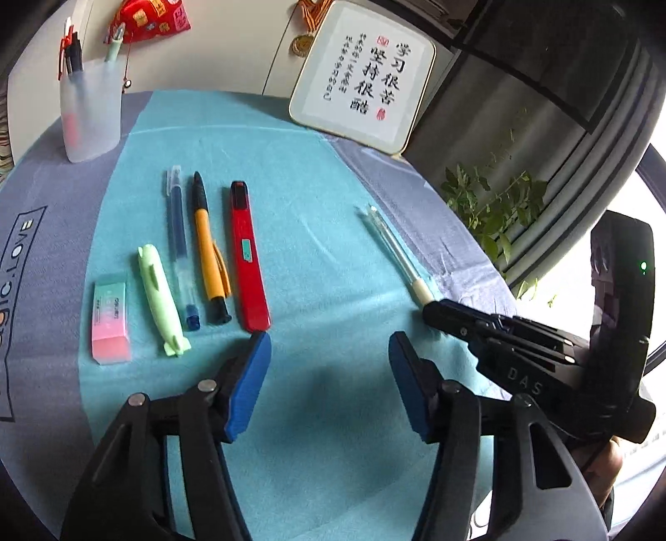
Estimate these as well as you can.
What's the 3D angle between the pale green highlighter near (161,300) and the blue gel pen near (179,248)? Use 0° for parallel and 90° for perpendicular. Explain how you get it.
Ends: upper (146,244); lower (181,354)
Axis, lower to upper (right, down, forward): (-0.53, -0.81, 0.26)
Other ends: upper (174,165); lower (195,330)
Other axis, lower to upper: (-0.44, -0.80, 0.41)
Result: 10°.
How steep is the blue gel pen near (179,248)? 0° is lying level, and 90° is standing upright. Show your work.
Ends: lower (195,330); upper (174,165)
Axis, upper to lower (right, down, forward): (0.44, 0.80, -0.41)
Up: (0.37, -0.60, -0.71)
Result: 1°.
